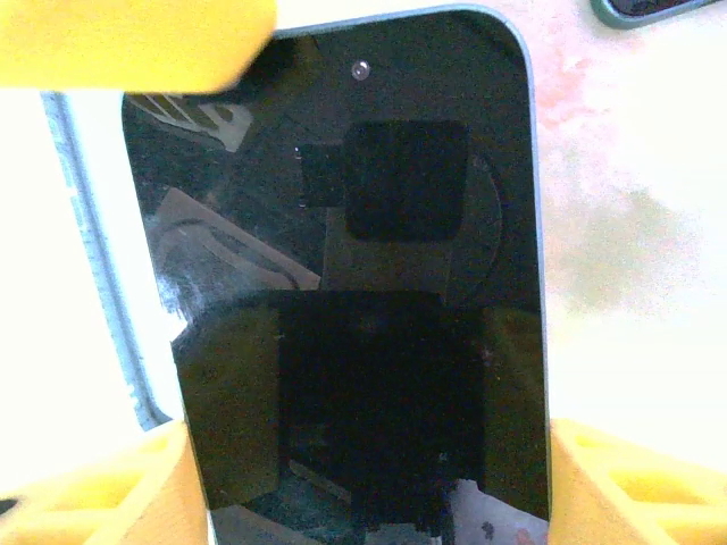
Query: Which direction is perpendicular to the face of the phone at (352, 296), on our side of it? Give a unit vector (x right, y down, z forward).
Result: [-0.04, 0.20, -0.98]
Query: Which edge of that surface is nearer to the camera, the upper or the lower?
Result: the upper edge
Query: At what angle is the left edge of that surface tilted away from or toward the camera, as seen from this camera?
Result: 4 degrees away from the camera
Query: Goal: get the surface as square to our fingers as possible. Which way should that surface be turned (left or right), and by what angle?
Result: turn it 1 degree right
